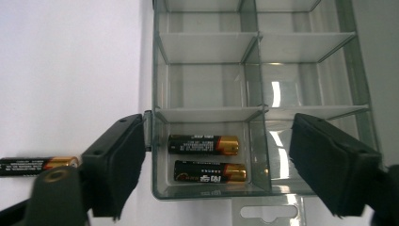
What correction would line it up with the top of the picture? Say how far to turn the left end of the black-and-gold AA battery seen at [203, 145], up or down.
Turn it 2 deg down
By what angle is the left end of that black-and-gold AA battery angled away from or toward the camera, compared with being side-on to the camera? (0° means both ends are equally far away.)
4 deg away from the camera
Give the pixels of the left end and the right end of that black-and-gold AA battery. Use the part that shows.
[168, 143] and [238, 146]
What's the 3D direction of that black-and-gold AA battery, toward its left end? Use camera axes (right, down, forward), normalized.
[-1.00, -0.02, 0.09]
